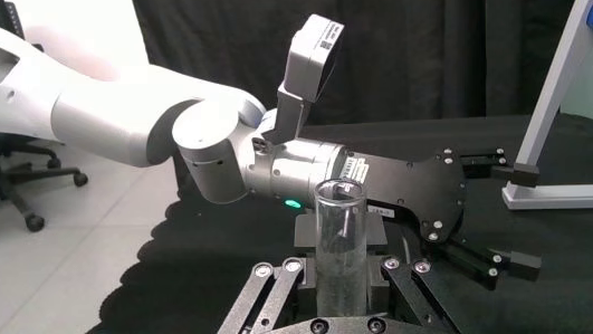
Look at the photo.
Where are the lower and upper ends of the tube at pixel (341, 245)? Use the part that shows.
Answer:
(341, 318) and (342, 179)
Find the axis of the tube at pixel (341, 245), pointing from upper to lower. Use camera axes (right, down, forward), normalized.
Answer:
x=0.00, y=0.97, z=0.23
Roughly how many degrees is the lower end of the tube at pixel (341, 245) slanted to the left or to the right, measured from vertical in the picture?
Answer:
0 degrees
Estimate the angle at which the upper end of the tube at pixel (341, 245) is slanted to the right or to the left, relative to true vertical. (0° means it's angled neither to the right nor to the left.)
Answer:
7 degrees to the right
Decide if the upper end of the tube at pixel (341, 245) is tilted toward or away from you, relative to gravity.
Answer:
away from me
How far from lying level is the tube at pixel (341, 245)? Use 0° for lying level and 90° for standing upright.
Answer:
73 degrees
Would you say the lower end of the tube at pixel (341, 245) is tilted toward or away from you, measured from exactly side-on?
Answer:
away from me
